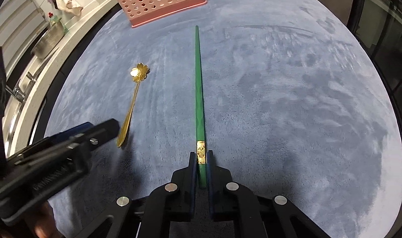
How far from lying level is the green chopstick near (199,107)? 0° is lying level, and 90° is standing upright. 2 degrees
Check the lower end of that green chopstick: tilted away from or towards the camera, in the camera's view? Towards
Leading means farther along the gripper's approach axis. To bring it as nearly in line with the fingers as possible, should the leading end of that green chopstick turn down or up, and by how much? Turn it 46 degrees down
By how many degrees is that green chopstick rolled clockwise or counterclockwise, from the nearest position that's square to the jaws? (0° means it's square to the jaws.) 3 degrees counterclockwise
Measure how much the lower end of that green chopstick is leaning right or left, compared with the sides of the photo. 2 degrees right
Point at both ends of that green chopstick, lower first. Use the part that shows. (202,188) and (196,25)
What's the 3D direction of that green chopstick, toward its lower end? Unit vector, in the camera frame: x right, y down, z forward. x=0.04, y=0.87, z=-0.49
